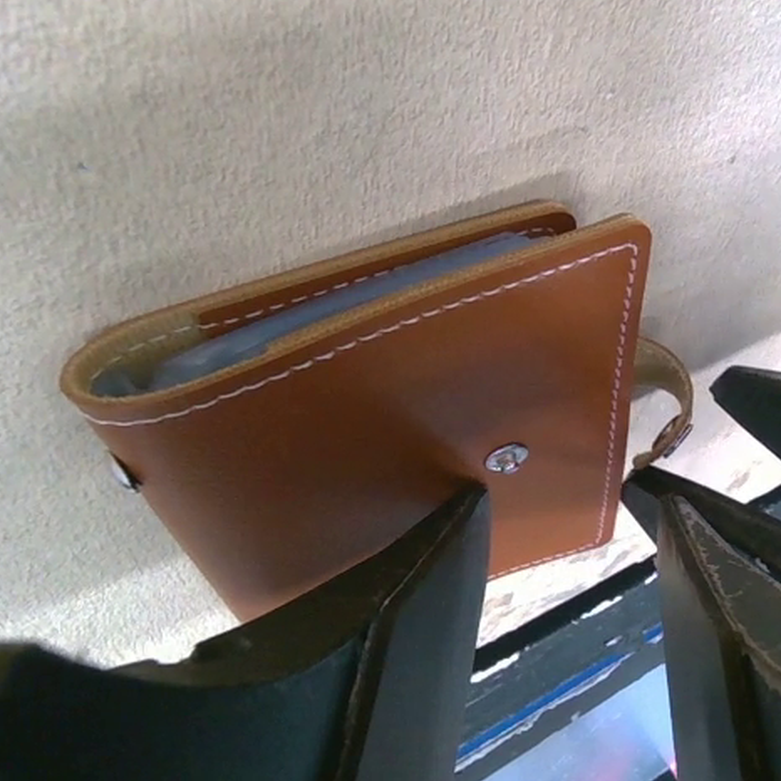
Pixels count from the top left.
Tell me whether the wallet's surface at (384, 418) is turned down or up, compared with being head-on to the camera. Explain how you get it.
Normal (right, down, forward): [0.32, 0.68, -0.66]
Result: down

